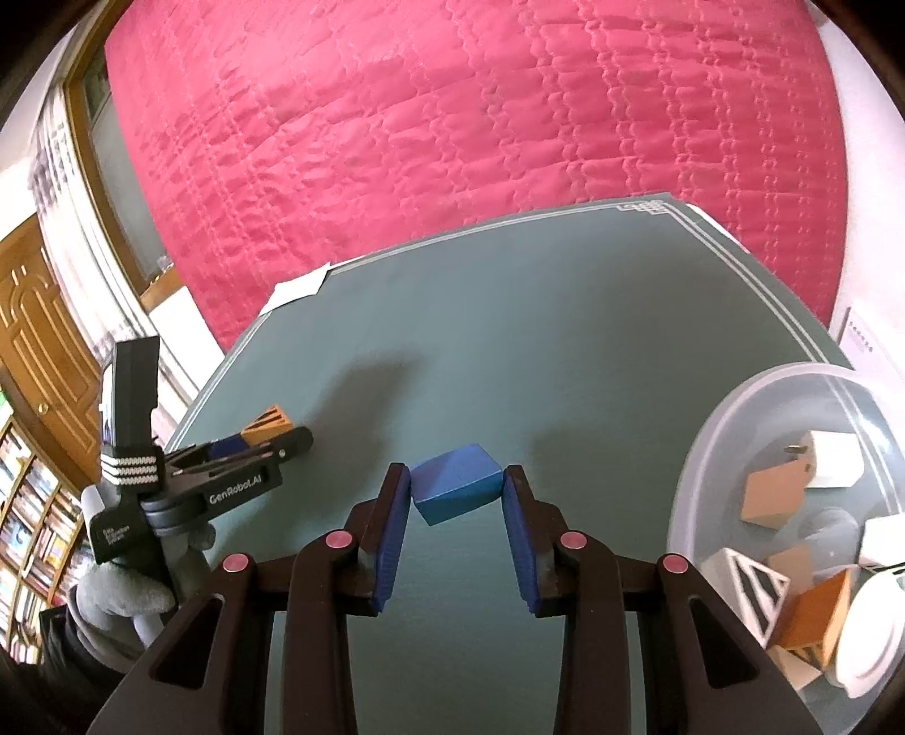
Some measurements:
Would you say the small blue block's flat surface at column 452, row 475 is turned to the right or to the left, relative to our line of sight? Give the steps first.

Normal (right, down, forward): [-0.24, -0.93, -0.29]
Result: left

